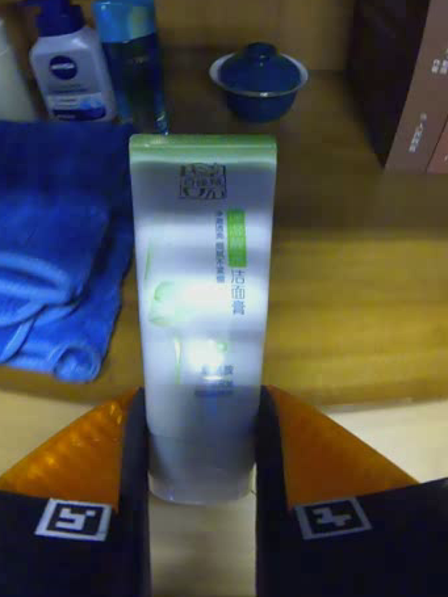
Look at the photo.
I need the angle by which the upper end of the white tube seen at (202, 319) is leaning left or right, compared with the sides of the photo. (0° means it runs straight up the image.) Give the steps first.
Ends: upper (201, 134); lower (204, 503)
Result: 0°

